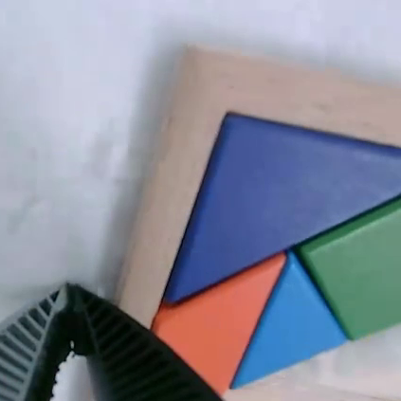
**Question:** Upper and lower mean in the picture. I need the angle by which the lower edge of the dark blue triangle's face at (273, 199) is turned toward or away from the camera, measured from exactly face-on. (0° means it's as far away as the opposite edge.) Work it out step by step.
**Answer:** Normal (right, down, forward): x=0.17, y=0.46, z=-0.87
Result: 29° away

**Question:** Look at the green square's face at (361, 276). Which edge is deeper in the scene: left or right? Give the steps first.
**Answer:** Normal (right, down, forward): x=0.16, y=0.47, z=-0.87
Result: Right

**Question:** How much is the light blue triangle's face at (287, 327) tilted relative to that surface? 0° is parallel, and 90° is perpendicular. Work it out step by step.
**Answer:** Normal (right, down, forward): x=0.16, y=0.47, z=-0.87
Other normal: x=0.16, y=0.47, z=-0.87
Result: 0°

